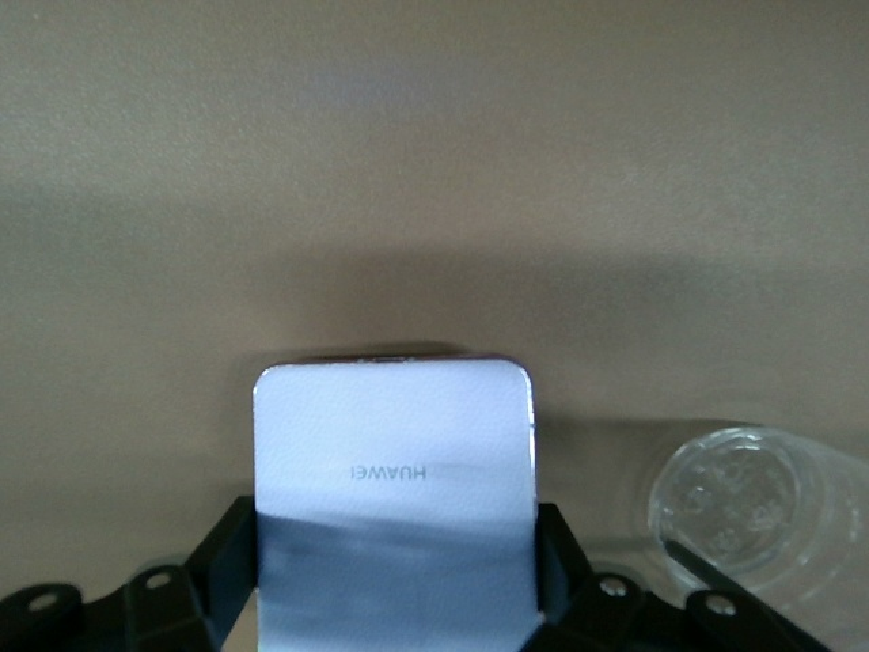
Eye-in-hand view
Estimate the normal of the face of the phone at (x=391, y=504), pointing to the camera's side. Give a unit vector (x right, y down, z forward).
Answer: x=-0.06, y=-0.07, z=-1.00
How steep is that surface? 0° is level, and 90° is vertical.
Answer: 16 degrees
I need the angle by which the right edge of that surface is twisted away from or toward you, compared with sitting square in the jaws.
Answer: 4 degrees toward me
